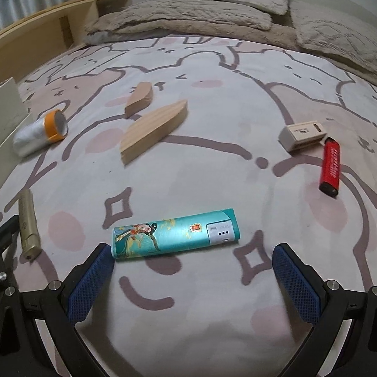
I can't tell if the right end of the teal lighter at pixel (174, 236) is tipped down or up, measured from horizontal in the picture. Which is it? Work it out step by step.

Ends: right (237, 223); left (110, 245)
Result: up

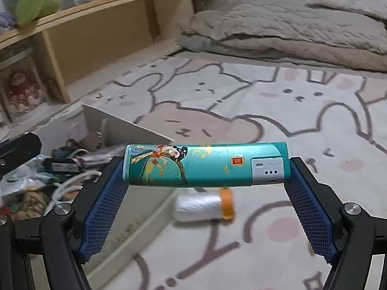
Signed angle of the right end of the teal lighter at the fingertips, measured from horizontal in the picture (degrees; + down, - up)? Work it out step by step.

Ends: right (290, 164); left (123, 162)
Result: 1

